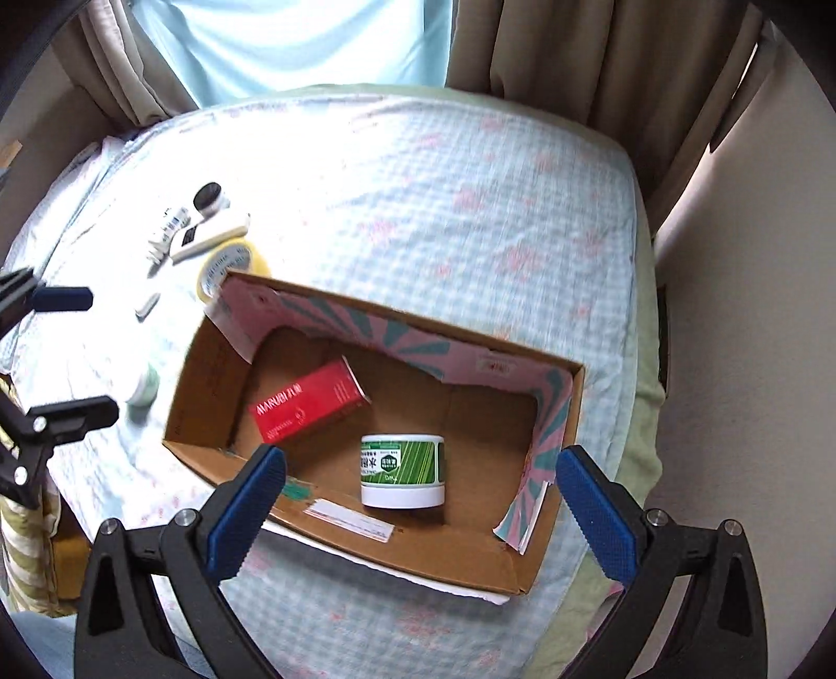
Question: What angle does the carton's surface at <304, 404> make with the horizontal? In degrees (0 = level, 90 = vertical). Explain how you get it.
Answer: Normal (right, down, forward): [-0.02, -0.35, -0.94]
Up: [-0.06, -0.36, -0.93]
Result: 2 degrees

